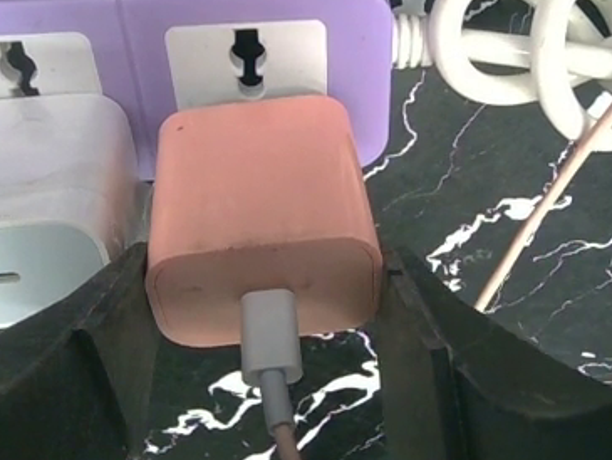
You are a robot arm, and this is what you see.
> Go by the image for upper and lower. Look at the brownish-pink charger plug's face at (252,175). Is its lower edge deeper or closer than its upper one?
closer
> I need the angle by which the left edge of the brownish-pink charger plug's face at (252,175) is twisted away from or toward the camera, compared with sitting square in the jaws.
3° away
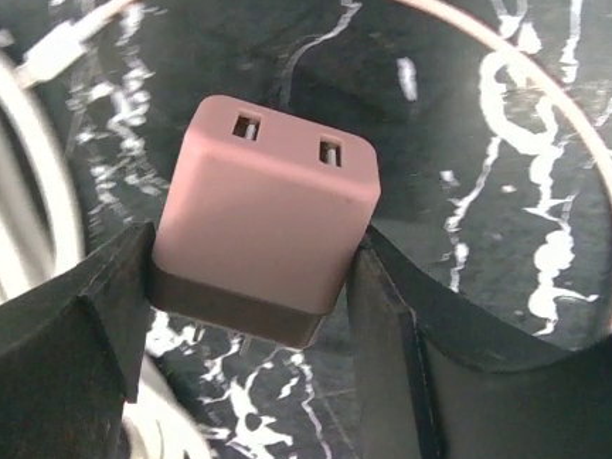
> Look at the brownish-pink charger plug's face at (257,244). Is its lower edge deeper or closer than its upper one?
deeper
